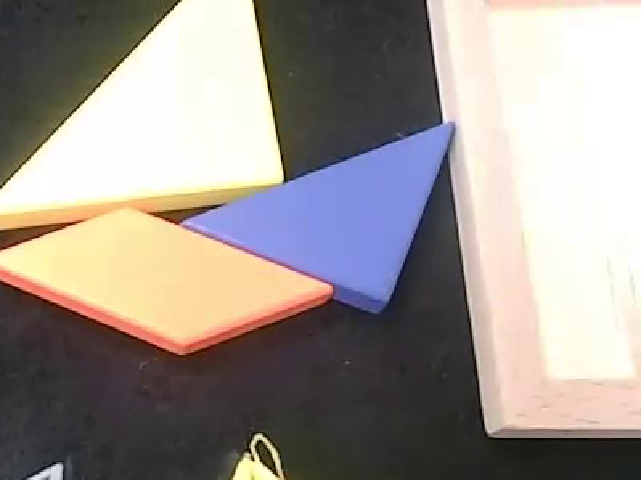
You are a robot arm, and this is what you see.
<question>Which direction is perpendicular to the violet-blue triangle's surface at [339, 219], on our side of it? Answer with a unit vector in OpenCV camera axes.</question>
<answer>[0.17, -0.53, -0.83]</answer>
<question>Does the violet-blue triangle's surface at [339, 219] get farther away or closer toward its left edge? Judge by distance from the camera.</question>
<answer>closer</answer>
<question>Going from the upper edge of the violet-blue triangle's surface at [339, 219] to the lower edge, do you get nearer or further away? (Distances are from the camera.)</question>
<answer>nearer</answer>
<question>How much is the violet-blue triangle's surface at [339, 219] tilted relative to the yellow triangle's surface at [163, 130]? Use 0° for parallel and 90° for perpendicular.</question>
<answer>6°</answer>
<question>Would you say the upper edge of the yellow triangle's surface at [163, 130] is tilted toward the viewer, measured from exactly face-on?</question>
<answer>nope</answer>
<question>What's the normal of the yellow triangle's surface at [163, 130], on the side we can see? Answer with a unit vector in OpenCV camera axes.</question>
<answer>[0.19, -0.44, -0.88]</answer>
